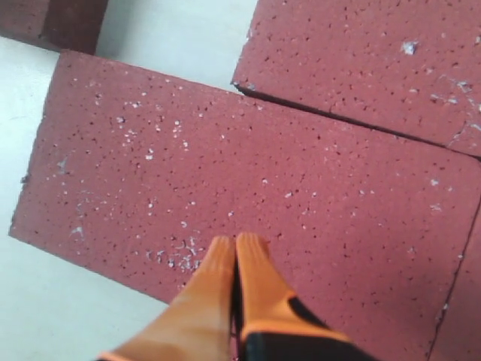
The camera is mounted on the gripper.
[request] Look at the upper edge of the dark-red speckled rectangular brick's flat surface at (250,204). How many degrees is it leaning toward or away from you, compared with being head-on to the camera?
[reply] Toward me by 4 degrees.
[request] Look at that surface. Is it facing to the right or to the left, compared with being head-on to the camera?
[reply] To the left.
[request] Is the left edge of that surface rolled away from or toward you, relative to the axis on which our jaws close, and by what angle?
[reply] Away from me by 15 degrees.
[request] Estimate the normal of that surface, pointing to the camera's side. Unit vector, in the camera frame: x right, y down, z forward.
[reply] (-0.24, 0.00, -0.97)
